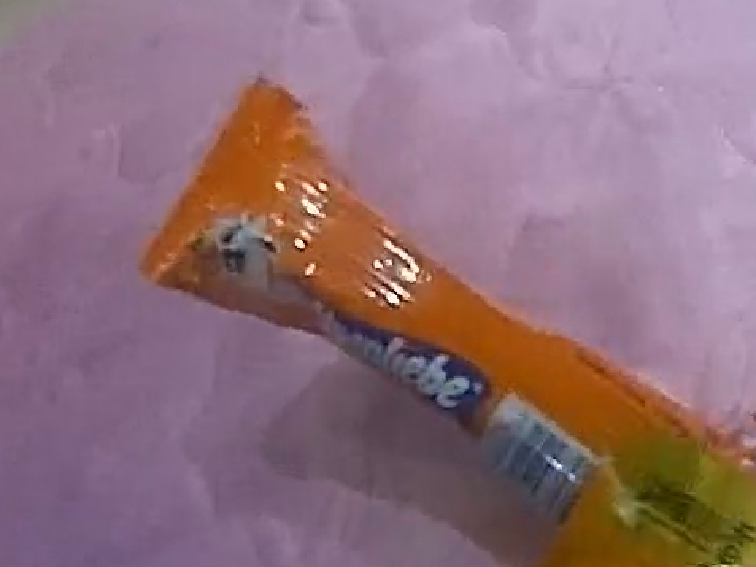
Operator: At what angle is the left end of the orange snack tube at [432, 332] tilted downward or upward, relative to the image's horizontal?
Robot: 34° up
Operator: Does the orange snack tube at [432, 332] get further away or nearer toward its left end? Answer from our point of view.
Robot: further away
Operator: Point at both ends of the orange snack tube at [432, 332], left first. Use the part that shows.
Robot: [190, 167] and [678, 497]
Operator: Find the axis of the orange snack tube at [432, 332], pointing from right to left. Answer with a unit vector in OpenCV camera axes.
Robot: [-0.74, -0.50, 0.45]
